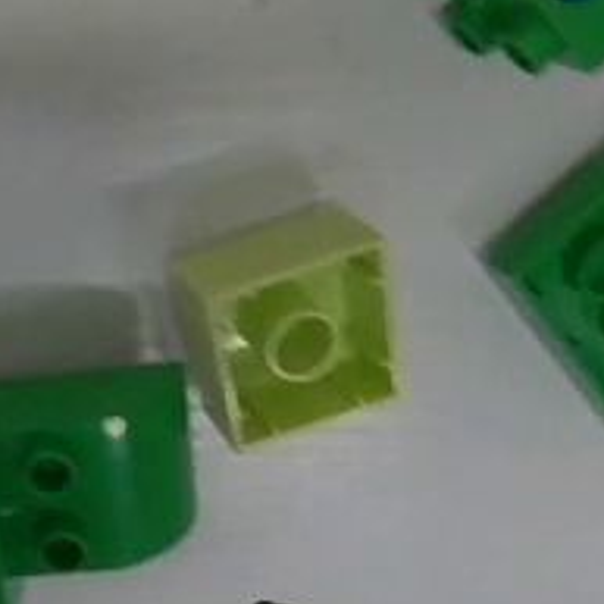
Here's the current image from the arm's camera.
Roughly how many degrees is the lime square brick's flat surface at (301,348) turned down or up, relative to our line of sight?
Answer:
Down by 21°.
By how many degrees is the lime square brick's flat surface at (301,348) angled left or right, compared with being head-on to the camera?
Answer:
Right by 26°.
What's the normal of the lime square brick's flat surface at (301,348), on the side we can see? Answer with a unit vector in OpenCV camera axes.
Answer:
(0.41, 0.29, -0.86)
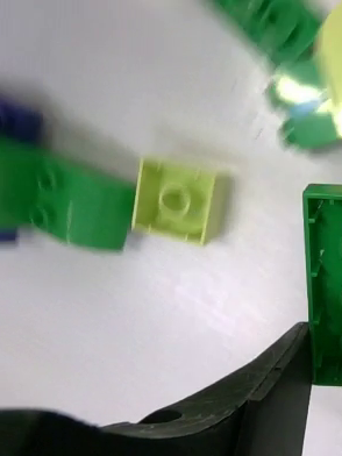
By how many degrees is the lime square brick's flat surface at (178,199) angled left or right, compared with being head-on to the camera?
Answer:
Left by 21°.
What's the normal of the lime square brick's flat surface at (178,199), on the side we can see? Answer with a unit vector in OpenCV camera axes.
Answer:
(-0.36, 0.18, -0.91)
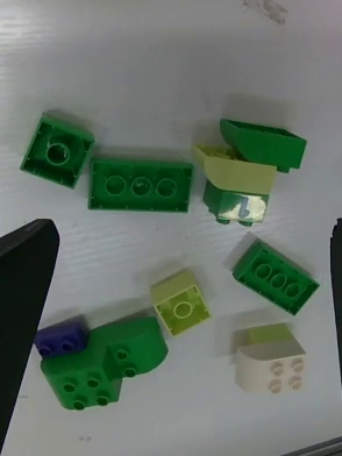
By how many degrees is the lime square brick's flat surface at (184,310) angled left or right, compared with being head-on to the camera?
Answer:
Right by 12°.
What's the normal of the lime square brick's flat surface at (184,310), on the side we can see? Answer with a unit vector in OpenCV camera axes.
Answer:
(0.16, 0.37, -0.92)
